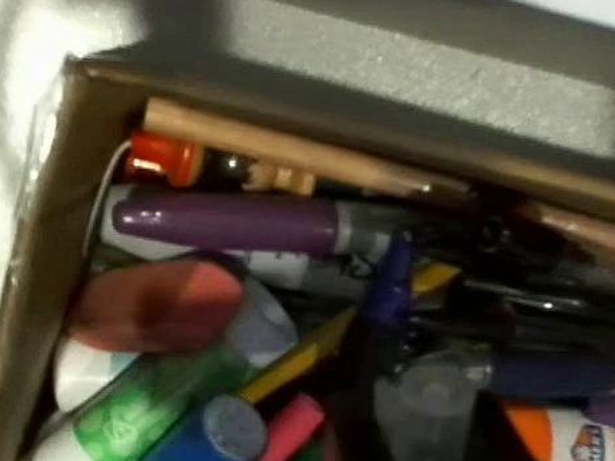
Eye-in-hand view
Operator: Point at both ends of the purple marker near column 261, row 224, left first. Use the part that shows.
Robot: column 112, row 214 and column 412, row 233
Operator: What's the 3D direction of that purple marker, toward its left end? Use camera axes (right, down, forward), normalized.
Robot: [-0.99, -0.07, -0.14]
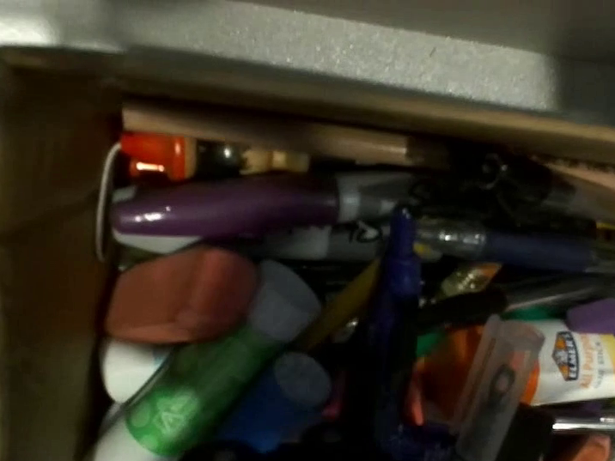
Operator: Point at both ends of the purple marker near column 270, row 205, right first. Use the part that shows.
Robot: column 414, row 190 and column 111, row 221
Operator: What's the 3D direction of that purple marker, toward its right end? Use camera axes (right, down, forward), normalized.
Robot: [0.99, -0.12, 0.09]
